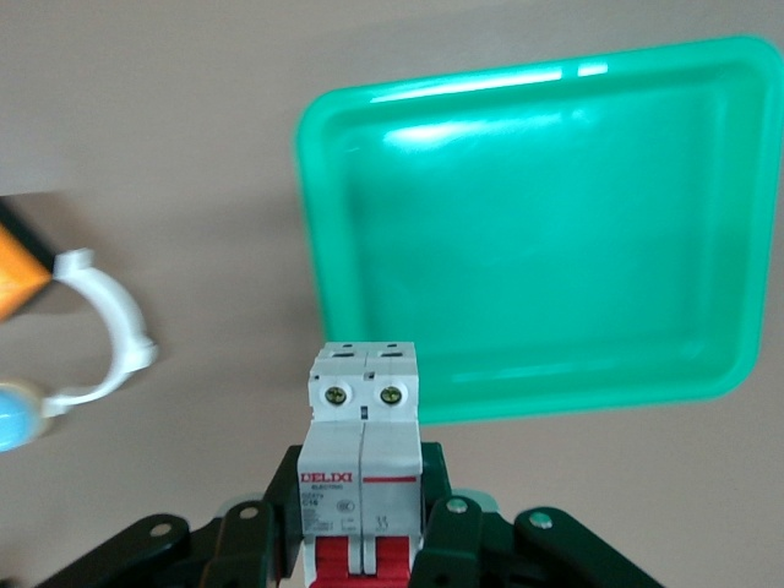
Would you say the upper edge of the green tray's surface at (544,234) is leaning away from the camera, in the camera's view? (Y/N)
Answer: N
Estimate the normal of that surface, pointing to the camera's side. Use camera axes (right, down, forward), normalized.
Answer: (-0.04, 0.29, -0.96)
